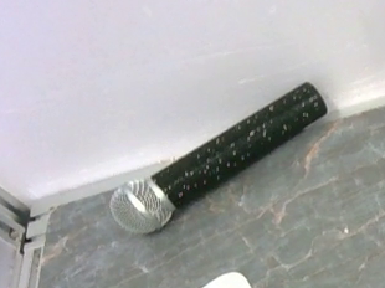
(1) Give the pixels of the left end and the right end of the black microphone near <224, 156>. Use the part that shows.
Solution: <118, 222> and <321, 96>
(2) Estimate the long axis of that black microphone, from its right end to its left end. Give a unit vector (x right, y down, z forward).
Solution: (-0.82, 0.56, -0.07)
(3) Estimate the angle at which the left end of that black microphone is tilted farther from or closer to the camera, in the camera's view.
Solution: 6° closer to the camera.
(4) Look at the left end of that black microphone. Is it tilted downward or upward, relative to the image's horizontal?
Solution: Downward.
